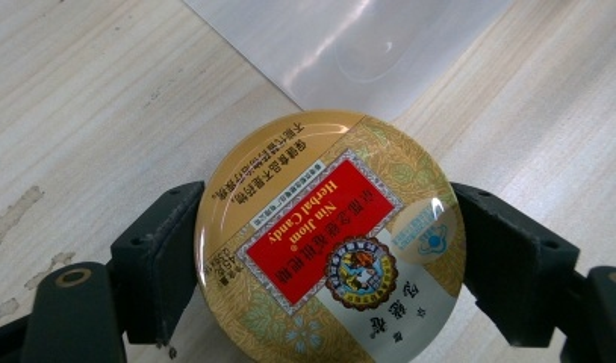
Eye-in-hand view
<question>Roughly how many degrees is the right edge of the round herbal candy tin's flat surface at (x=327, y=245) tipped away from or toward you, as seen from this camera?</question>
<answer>7 degrees away</answer>
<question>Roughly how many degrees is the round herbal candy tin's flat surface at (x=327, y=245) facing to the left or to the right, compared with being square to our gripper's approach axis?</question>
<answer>2 degrees right</answer>
